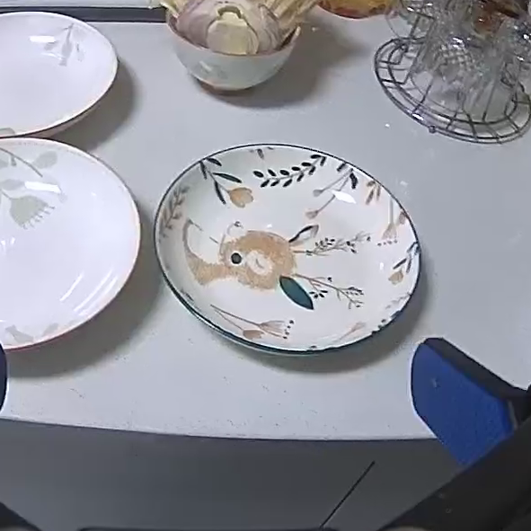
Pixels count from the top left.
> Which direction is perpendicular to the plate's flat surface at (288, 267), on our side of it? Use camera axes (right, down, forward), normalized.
x=0.14, y=-0.61, z=-0.78
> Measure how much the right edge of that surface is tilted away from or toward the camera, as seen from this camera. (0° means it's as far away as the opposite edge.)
Away from the camera by 12°.
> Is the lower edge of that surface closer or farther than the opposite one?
Closer.
